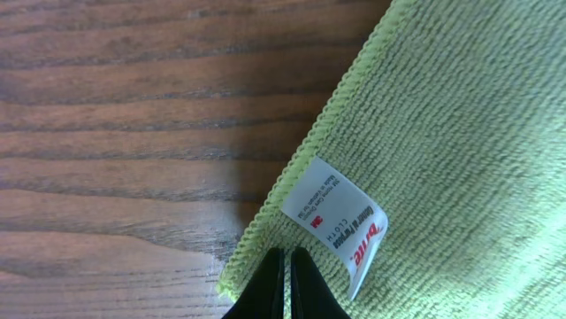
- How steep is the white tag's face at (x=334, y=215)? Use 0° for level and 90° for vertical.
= 5°
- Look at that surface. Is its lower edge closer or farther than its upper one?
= farther
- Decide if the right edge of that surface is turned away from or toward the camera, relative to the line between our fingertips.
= toward the camera
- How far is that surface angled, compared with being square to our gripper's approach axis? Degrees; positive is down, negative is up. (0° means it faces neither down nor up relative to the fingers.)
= -21
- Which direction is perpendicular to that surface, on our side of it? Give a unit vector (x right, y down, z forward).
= (-0.16, 0.08, -0.98)
